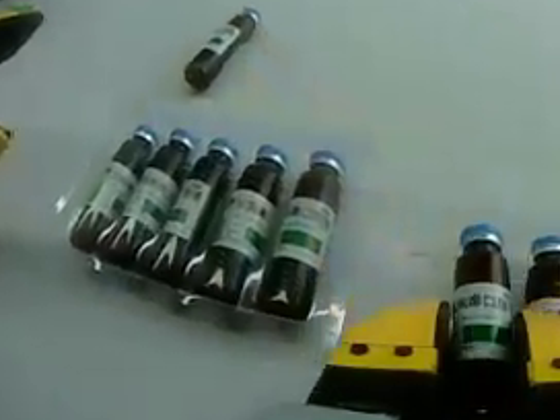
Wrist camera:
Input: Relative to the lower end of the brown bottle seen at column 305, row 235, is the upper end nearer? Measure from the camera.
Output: No
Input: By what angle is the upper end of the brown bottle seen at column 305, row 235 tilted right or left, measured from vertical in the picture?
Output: 17° right
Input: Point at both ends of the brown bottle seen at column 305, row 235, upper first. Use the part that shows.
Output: column 332, row 153 and column 282, row 318
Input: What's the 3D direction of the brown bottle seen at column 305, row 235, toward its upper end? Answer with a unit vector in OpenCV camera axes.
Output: (0.32, -0.79, 0.52)
